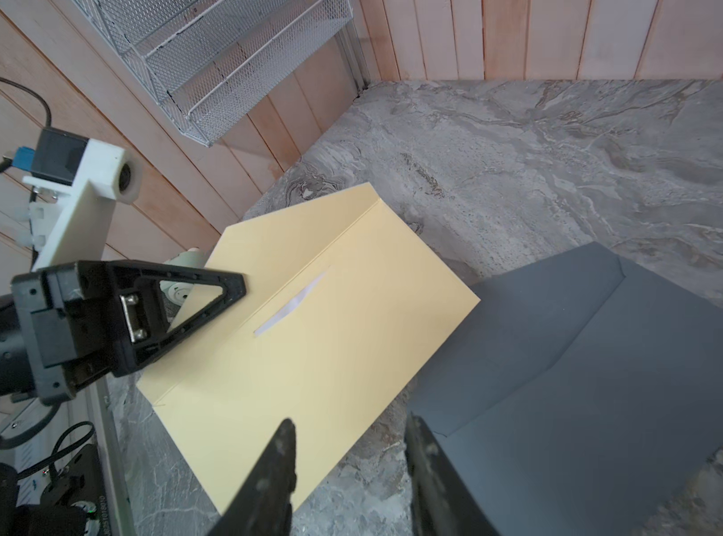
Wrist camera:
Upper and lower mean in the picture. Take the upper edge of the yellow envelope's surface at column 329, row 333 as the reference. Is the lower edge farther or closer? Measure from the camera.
Closer

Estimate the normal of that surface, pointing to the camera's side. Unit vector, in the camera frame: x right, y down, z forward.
[-0.03, -0.33, -0.94]

